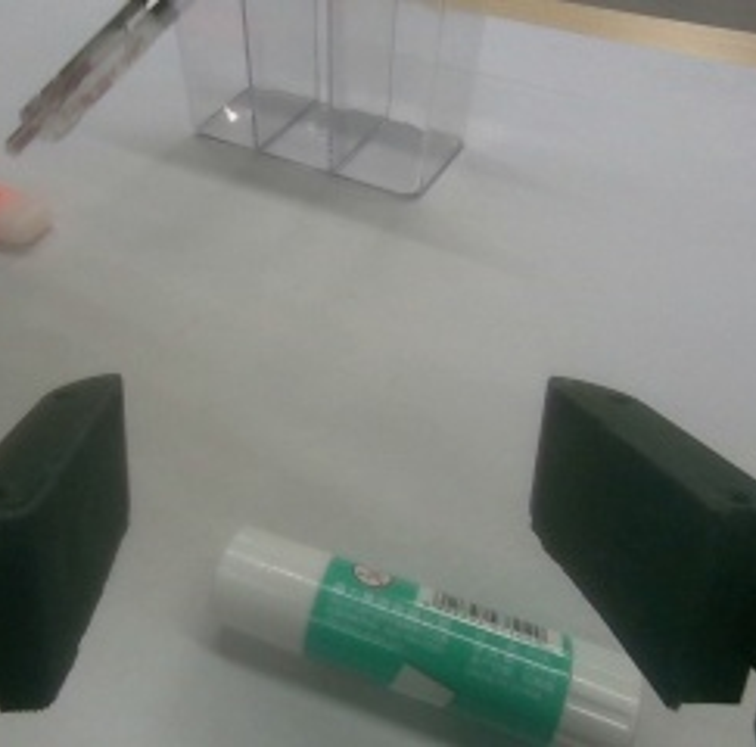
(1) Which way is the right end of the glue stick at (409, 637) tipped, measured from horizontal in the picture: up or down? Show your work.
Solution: Ends: right (637, 713); left (216, 573)
Result: down
